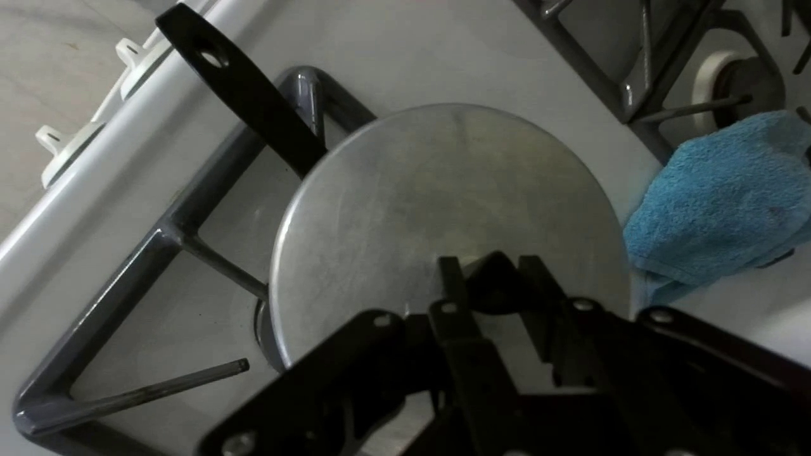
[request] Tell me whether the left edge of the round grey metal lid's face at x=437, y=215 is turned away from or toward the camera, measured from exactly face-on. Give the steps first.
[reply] Normal (right, down, forward): x=0.23, y=-0.10, z=-0.97
Result: Toward.
